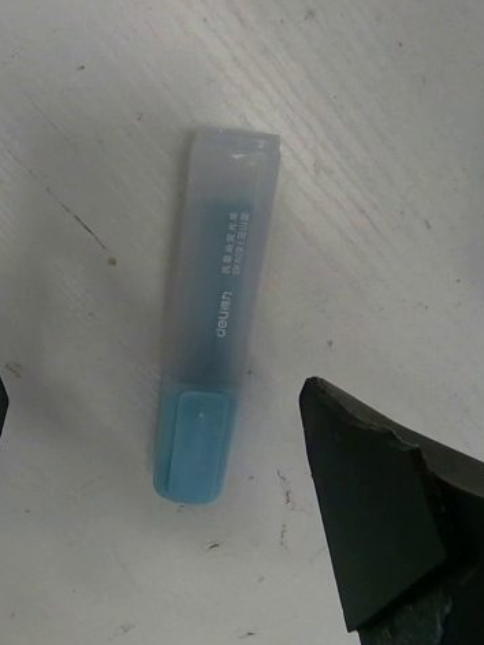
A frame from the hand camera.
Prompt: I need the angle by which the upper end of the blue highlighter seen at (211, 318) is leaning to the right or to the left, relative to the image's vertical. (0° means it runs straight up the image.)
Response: to the right by 8°

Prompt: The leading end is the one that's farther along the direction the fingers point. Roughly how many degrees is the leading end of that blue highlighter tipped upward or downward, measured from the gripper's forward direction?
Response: upward by 57°

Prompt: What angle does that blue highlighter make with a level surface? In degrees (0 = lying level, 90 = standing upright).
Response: 5°

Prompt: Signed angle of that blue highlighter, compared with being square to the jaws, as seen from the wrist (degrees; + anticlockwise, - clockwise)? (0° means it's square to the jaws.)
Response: -8

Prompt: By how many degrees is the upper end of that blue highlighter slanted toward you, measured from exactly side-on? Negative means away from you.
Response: 18

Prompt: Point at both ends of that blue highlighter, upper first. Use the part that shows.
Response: (238, 131) and (184, 503)

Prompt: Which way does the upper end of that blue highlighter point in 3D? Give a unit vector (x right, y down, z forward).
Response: (0.15, -0.95, -0.27)

